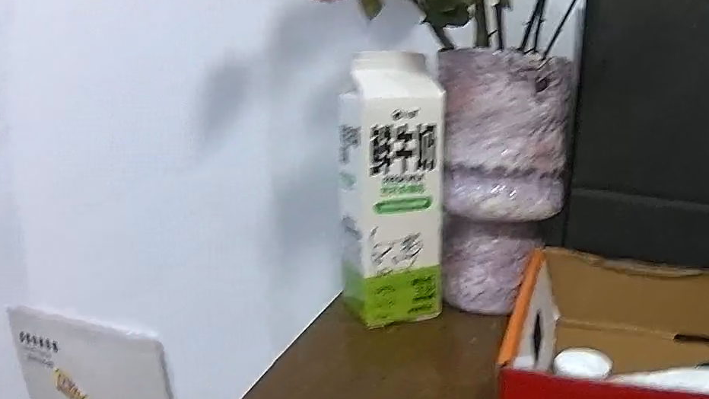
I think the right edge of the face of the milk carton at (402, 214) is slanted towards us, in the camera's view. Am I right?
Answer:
nope
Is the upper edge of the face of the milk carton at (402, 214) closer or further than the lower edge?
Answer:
closer
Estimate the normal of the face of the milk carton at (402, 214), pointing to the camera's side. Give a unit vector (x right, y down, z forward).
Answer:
[0.28, 0.19, -0.94]
